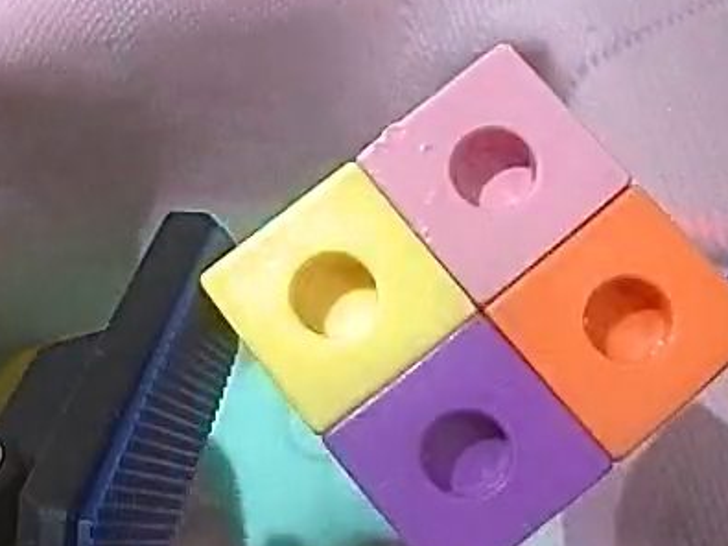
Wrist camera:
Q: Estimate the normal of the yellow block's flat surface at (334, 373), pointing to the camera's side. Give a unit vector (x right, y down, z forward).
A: (-0.25, -0.26, -0.93)
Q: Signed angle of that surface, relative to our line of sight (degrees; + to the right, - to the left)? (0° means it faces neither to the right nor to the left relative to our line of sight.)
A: -16
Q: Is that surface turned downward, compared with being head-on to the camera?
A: No
